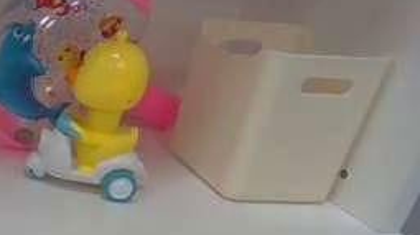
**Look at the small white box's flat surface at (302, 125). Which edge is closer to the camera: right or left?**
the left edge

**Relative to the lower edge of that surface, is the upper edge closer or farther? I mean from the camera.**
closer

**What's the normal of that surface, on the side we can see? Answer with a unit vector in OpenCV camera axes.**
(0.46, 0.36, -0.81)

